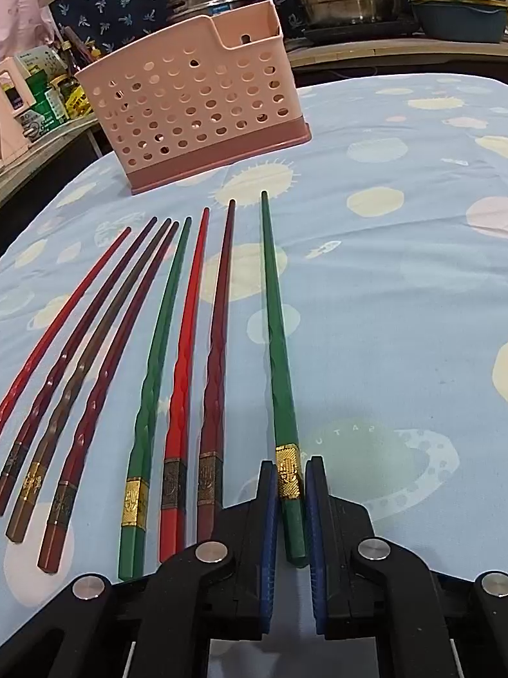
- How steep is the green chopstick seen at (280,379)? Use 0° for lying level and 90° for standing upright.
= 1 deg
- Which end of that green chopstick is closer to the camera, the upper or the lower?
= lower
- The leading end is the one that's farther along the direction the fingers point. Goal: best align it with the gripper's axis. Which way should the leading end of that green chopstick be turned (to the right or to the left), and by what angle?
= turn it 6 deg right
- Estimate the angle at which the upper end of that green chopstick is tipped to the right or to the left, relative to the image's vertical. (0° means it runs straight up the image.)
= 5 deg left
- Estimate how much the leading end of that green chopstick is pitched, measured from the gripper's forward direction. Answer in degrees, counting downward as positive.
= -35
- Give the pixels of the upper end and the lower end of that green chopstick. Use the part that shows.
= (264,191) and (299,568)
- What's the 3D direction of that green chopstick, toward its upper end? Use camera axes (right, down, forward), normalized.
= [-0.03, -0.70, 0.72]
